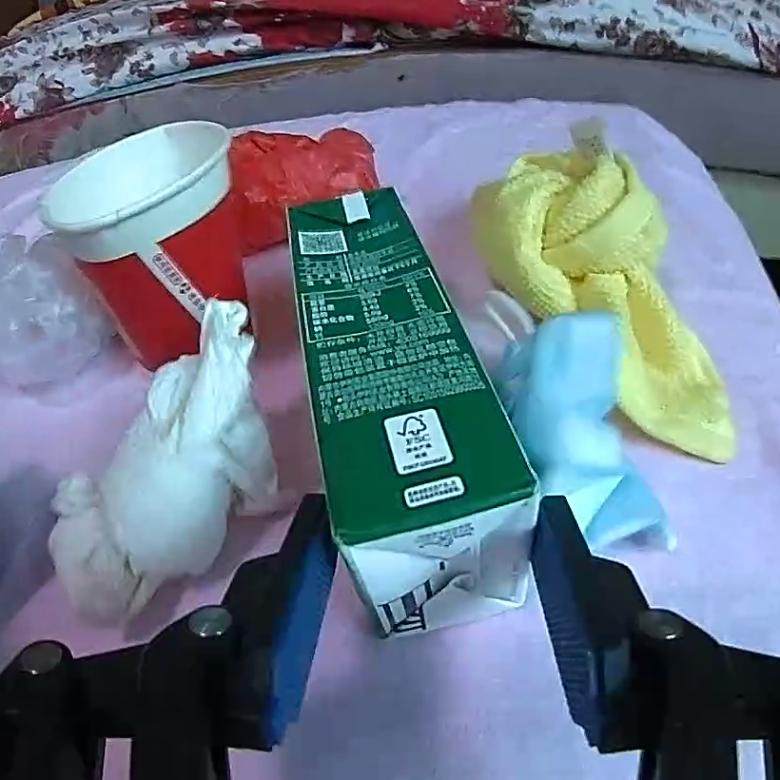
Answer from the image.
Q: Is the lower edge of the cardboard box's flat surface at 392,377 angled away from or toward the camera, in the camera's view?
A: Toward.
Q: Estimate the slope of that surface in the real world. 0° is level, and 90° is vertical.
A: 2°.
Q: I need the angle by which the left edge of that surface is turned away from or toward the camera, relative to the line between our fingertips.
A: 5° away.
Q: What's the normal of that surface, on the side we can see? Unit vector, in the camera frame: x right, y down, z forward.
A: x=-0.13, y=-0.70, z=-0.71
